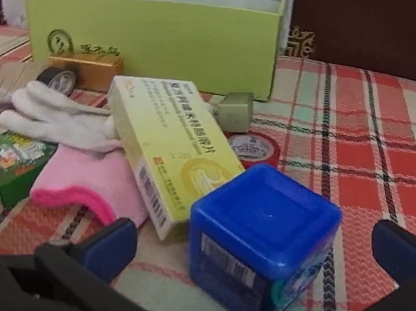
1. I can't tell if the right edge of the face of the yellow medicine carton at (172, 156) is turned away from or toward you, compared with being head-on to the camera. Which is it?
Away
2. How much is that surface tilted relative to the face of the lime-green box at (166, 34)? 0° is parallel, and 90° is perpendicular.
86 degrees
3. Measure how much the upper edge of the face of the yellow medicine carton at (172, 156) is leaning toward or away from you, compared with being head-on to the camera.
Away by 41 degrees
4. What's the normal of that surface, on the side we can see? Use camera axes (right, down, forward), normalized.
x=0.33, y=-0.64, z=-0.70
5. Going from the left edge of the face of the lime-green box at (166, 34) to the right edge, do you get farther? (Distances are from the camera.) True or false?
False
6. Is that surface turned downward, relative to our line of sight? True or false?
True
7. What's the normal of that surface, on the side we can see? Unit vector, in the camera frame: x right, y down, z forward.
x=-0.24, y=0.60, z=-0.76
